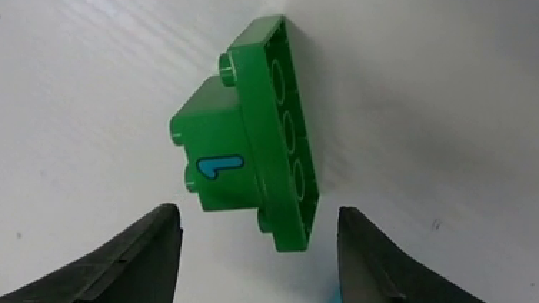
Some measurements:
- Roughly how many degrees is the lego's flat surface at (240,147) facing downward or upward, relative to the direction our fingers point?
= 25° upward
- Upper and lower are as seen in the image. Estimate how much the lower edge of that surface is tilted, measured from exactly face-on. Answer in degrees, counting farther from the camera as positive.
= 25
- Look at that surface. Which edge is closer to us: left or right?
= the right edge
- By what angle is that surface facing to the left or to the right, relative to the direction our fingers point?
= 14° to the left
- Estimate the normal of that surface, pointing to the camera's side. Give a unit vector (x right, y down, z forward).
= (-0.24, 0.41, -0.88)
